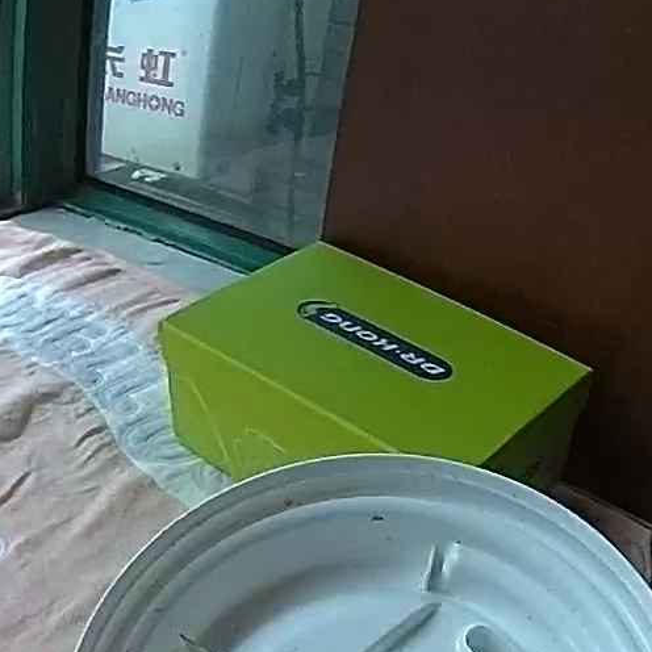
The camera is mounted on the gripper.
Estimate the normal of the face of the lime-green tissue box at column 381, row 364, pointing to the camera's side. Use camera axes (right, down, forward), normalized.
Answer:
(0.03, -0.85, -0.53)
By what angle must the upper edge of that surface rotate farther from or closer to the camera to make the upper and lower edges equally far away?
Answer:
turn it closer to the camera by 55°
